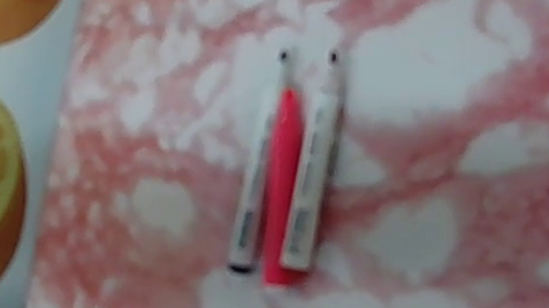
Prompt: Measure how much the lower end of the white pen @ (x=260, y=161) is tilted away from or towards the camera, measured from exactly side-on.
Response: 10° towards

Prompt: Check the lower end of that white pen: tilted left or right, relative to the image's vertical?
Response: Left

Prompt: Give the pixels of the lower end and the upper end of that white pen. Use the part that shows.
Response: (x=237, y=272) and (x=281, y=49)

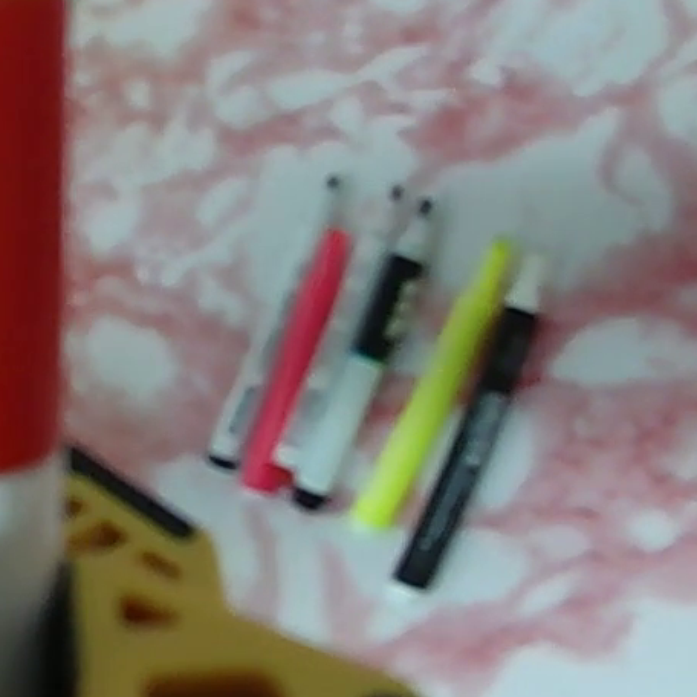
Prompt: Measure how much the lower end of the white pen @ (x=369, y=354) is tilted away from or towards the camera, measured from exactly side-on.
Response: 5° towards

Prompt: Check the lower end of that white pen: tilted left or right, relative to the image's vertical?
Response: Left

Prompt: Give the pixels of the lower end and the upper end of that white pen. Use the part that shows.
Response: (x=301, y=506) and (x=430, y=197)

